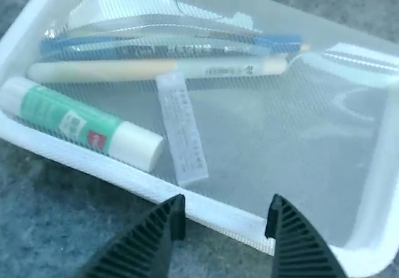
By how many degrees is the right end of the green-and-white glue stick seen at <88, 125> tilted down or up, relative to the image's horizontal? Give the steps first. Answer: Ends: right <159, 156>; left <0, 88>
Result: down by 23°
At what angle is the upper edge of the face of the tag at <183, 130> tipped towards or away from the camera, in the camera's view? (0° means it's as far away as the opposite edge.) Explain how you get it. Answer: Normal (right, down, forward): x=0.04, y=-0.29, z=-0.96
Result: away by 19°
